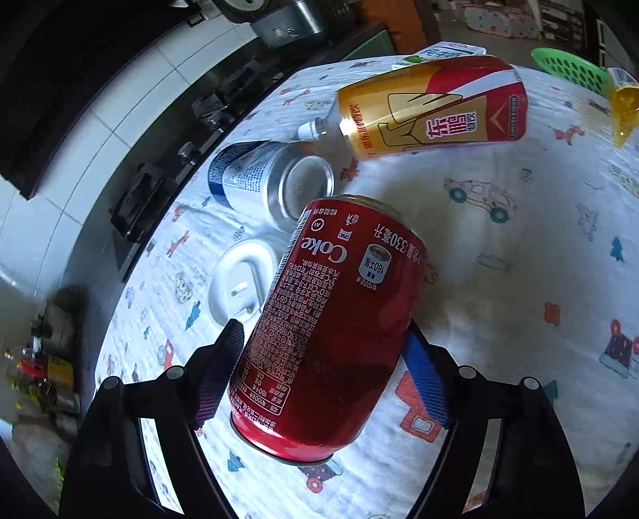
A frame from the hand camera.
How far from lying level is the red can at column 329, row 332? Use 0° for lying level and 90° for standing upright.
5°

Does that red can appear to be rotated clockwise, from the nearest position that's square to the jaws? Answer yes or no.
yes

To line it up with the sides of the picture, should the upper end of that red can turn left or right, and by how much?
turn it 19° left

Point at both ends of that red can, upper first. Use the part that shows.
column 372, row 198 and column 280, row 460

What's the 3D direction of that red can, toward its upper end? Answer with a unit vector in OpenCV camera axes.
[0.33, -0.92, 0.21]

